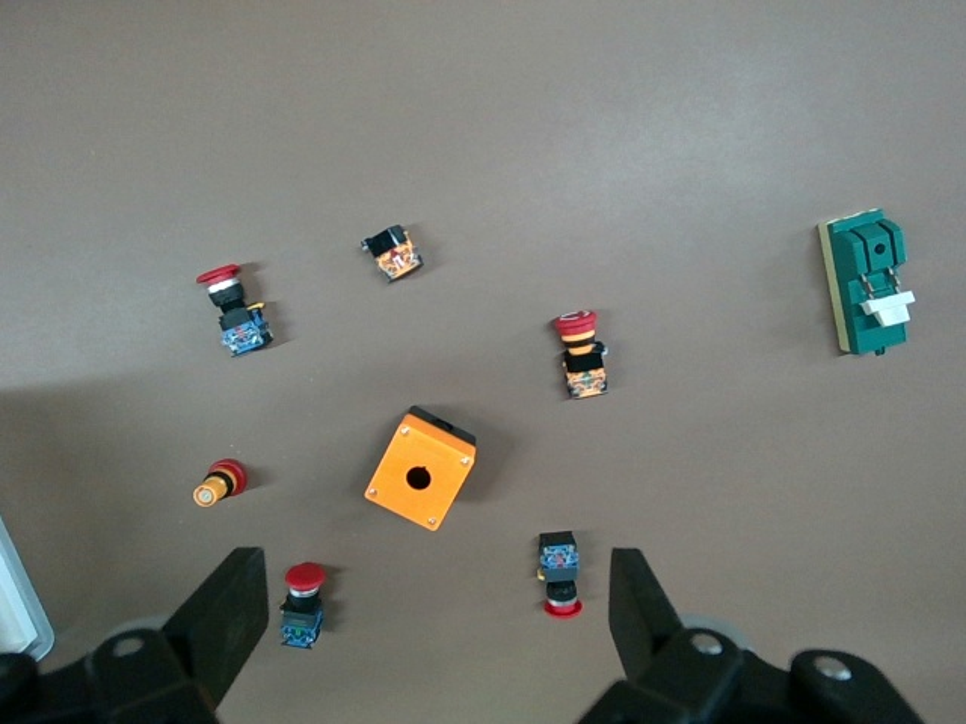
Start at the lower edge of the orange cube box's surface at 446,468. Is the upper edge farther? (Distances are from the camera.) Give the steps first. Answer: Normal (right, down, forward): (-0.05, 0.19, -0.98)
Result: No.
